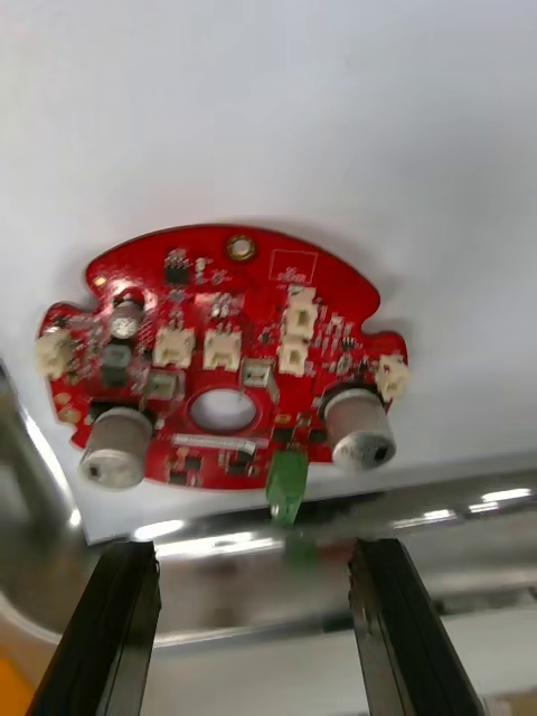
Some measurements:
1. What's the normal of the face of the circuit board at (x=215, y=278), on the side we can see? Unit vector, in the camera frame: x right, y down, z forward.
x=0.05, y=0.64, z=-0.77
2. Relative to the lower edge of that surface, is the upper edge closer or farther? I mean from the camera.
Closer.
